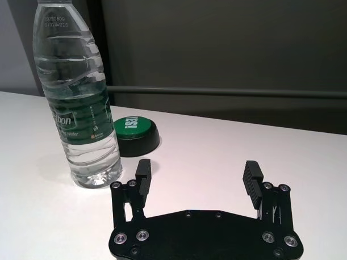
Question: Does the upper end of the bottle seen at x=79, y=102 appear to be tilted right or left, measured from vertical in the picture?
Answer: Left

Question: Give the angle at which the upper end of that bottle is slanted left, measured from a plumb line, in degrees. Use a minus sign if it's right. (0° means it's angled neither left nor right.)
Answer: 2

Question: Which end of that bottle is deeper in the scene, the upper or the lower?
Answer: Lower

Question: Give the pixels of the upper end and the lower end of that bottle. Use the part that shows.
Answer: x=50, y=0 and x=103, y=186

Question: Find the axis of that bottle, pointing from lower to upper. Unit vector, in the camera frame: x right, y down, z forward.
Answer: x=-0.06, y=-0.88, z=-0.46

